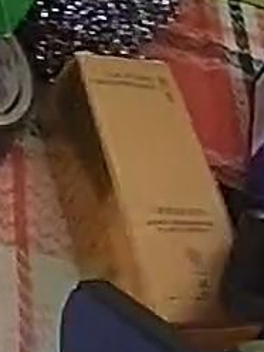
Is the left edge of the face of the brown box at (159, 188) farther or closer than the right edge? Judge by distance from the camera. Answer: Closer.
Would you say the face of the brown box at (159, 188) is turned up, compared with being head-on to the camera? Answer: Yes.
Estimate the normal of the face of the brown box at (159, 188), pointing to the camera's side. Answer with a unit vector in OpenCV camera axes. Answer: (0.42, -0.58, -0.69)
